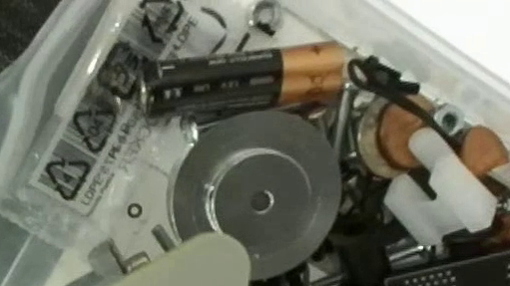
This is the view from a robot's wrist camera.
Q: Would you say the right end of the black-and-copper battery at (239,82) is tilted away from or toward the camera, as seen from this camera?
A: Away
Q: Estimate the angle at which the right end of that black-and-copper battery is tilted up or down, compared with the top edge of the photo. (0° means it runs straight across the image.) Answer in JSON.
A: {"direction": "up", "degrees": 7}
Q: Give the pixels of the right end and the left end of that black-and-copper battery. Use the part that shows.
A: (347,70) and (139,94)
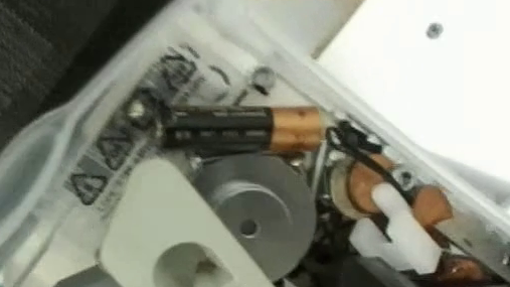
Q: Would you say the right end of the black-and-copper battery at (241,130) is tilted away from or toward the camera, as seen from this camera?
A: Away
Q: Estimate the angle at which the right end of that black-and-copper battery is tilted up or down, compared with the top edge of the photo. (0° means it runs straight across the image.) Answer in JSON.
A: {"direction": "down", "degrees": 1}
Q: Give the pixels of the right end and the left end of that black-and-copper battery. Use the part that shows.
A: (325,132) and (162,129)
